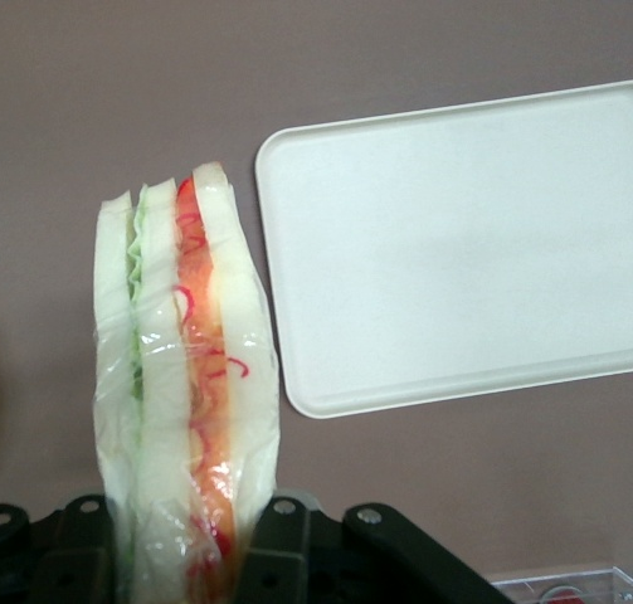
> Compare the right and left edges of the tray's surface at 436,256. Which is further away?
The right edge.
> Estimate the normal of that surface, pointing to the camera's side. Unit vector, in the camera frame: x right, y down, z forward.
x=0.20, y=0.08, z=-0.98
